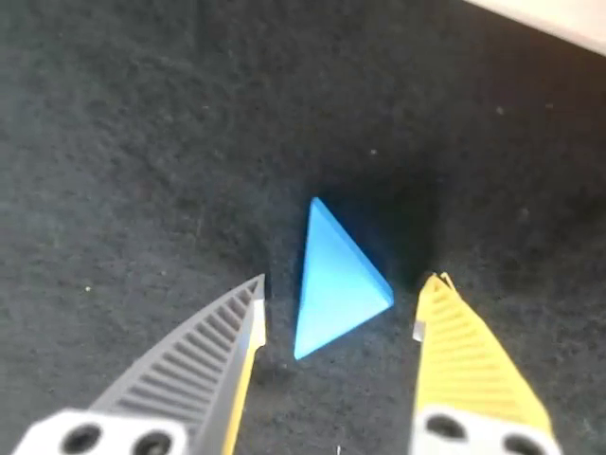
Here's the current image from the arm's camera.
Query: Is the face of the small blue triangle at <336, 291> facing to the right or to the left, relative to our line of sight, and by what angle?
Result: 3 deg to the left
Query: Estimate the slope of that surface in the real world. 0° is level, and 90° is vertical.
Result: 8 deg
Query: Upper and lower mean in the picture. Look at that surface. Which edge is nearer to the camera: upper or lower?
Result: the upper edge
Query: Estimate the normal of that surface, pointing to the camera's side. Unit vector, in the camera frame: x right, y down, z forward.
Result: x=-0.11, y=0.35, z=-0.93
